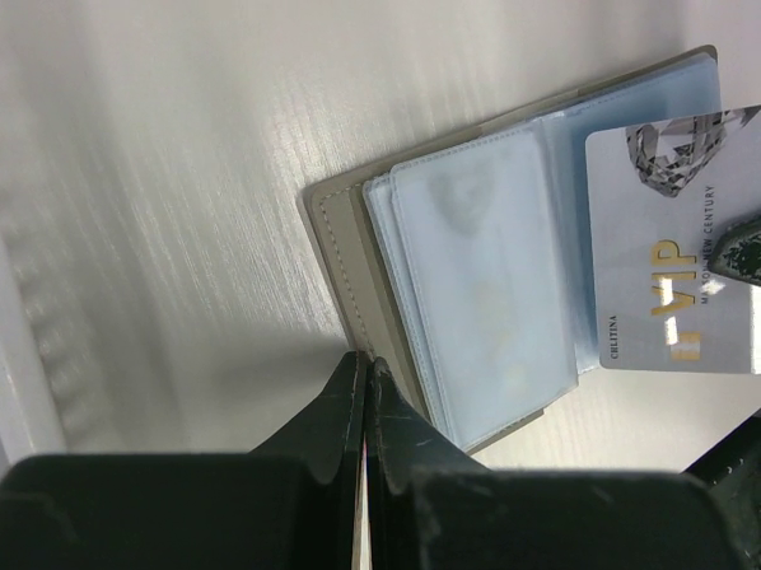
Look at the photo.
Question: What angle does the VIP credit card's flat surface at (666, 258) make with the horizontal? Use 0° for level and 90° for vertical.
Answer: 58°

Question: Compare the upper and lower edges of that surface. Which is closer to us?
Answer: Upper

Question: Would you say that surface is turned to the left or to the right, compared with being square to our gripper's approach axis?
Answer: Left

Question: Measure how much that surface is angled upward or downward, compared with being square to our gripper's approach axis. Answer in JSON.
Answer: {"direction": "up", "degrees": 28}

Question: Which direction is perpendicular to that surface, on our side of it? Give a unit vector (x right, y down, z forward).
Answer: [-0.48, 0.29, -0.83]

